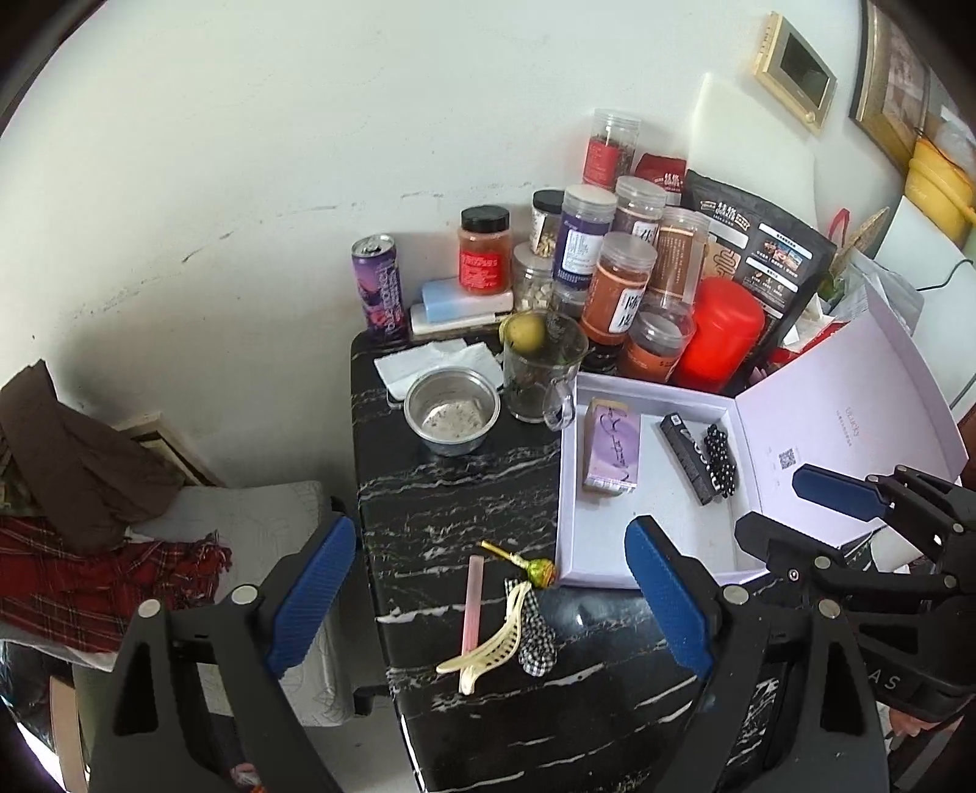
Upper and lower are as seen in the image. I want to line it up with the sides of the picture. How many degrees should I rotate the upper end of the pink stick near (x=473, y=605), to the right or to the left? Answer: Turn it to the left by 4°.
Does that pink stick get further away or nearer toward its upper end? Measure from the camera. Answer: Further away.
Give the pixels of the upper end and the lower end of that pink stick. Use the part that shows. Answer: (x=477, y=555) and (x=469, y=655)
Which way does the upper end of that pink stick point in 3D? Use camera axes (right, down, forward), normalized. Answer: [0.06, -0.73, 0.68]
